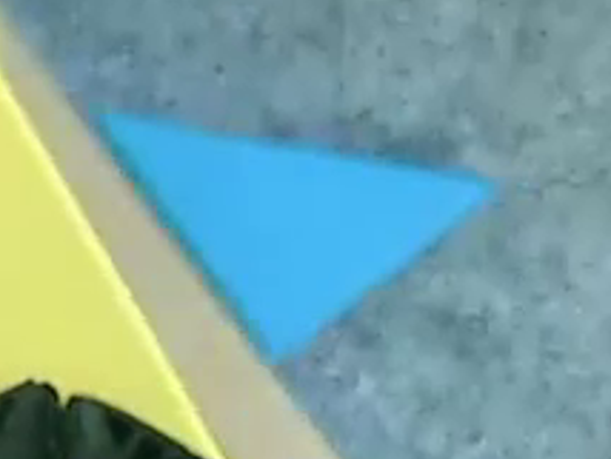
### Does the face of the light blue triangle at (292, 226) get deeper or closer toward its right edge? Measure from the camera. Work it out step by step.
Normal (right, down, forward): [0.27, -0.21, -0.94]
Result: deeper

